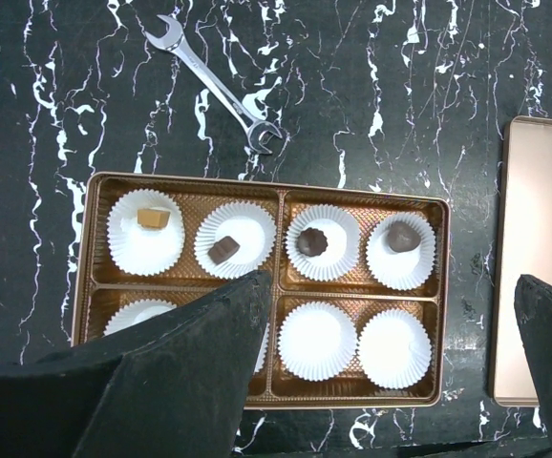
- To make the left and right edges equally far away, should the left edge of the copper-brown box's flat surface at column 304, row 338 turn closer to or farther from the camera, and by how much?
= turn it closer to the camera by 2 degrees
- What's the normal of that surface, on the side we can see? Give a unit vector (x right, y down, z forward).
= [-0.10, -0.14, -0.99]
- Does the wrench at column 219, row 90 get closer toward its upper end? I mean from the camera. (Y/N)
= N
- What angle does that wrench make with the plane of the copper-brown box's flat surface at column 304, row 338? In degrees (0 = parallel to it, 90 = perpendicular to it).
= 4 degrees
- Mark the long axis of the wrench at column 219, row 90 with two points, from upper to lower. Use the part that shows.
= column 153, row 19 and column 275, row 150
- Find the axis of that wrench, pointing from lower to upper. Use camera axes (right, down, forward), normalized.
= [-0.68, -0.73, 0.09]
